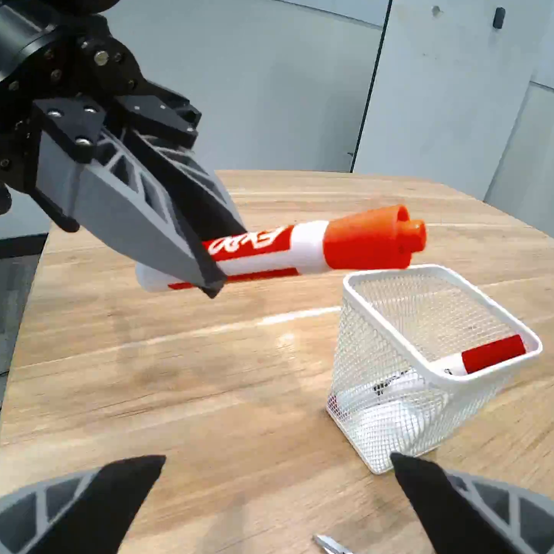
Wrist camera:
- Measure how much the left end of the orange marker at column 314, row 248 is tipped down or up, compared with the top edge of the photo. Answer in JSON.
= {"direction": "down", "degrees": 7}
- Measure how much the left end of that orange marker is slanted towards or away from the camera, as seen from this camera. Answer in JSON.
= {"direction": "away", "degrees": 30}
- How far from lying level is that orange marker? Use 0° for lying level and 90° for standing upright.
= 27°
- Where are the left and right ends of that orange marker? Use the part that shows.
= column 207, row 263 and column 426, row 235
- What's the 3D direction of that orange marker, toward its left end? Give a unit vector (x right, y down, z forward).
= x=-0.83, y=0.08, z=0.55
